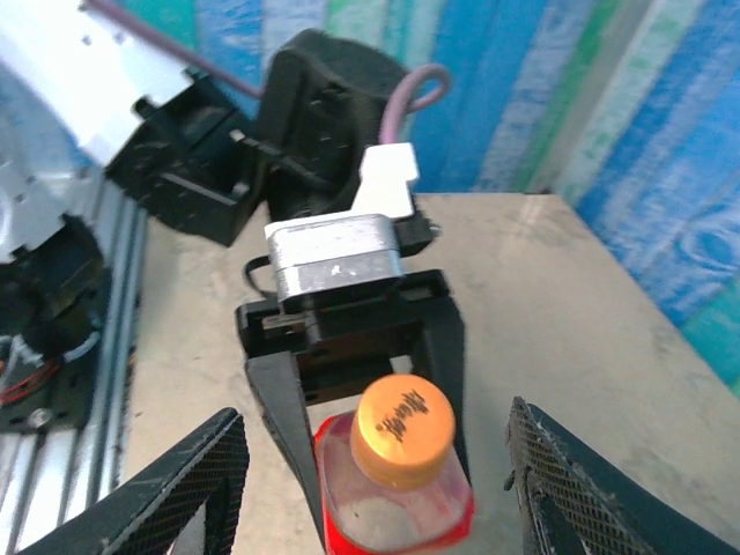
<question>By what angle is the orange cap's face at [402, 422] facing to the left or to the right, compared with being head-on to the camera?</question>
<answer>To the right by 5 degrees.</answer>
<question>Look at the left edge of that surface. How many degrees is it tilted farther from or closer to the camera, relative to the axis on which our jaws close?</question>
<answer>Closer to the camera by 2 degrees.</answer>
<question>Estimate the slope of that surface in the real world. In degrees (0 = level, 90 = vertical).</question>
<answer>17 degrees.</answer>
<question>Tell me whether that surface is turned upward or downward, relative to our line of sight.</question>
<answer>Upward.</answer>
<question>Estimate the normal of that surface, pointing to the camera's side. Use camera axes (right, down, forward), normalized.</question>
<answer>(0.01, -0.52, -0.86)</answer>
